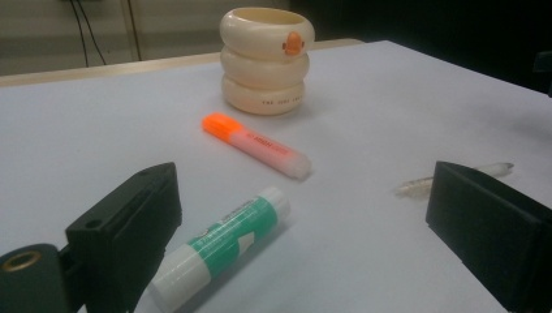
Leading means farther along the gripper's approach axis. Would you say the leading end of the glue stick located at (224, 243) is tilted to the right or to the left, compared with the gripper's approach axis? Right
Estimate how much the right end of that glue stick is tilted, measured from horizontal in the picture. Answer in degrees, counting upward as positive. 37
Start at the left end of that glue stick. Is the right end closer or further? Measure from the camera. Further
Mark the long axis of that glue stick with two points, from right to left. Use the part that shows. (285, 196) and (152, 298)
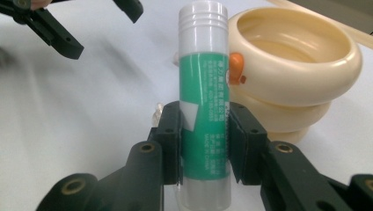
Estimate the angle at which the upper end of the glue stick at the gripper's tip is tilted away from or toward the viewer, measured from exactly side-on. Away by 3°
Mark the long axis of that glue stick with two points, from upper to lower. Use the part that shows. (199, 1) and (206, 210)
